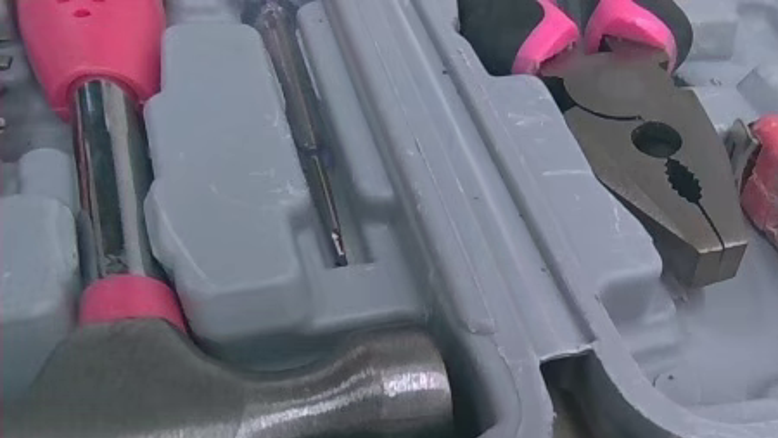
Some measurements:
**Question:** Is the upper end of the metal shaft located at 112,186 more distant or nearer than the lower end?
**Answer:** More distant.

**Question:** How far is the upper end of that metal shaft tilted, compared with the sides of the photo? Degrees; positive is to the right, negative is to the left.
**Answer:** -3

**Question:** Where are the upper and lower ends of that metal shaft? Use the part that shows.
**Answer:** 106,80 and 117,284

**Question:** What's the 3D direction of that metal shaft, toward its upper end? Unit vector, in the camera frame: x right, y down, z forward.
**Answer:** [-0.19, -0.66, 0.72]

